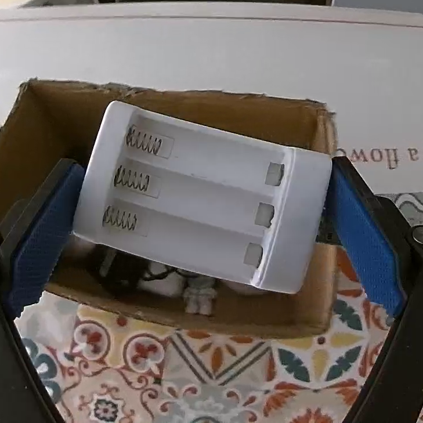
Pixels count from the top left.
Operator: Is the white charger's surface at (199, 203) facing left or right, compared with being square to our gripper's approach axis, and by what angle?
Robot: 1 deg right
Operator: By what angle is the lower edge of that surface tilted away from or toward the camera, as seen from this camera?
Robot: 1 deg away from the camera
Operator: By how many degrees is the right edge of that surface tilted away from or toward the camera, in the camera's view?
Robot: 0 deg
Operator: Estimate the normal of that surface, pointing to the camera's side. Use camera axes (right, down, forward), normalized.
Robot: x=0.04, y=0.03, z=-1.00
